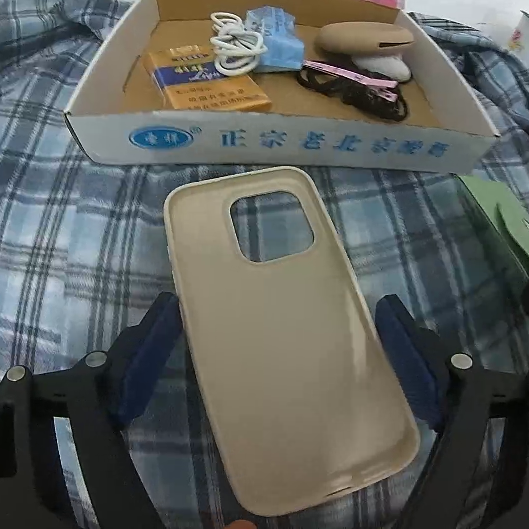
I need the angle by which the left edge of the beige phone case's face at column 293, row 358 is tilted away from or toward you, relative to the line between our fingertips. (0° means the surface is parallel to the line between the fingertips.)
6 deg toward
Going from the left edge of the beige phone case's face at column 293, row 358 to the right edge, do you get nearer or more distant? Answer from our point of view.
More distant
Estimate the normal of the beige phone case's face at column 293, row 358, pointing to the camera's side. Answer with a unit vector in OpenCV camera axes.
[0.08, -0.41, -0.91]
